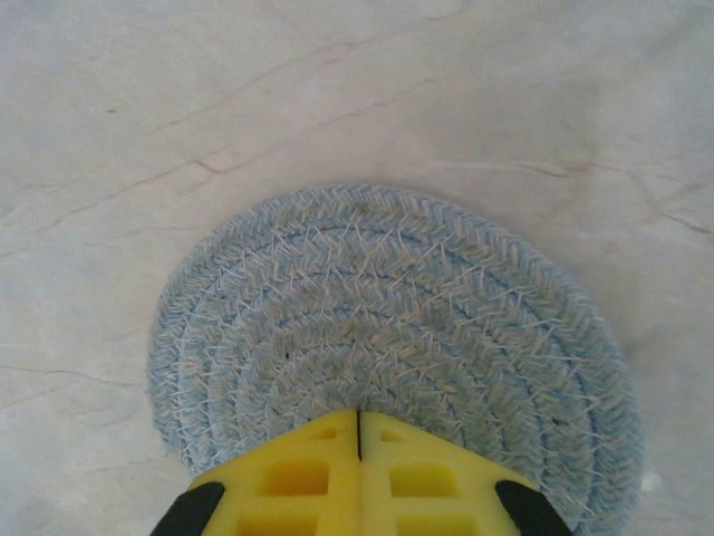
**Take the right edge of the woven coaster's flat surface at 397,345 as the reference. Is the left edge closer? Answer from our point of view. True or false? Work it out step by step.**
Normal (right, down, forward): [-0.28, 0.22, -0.93]
Result: false

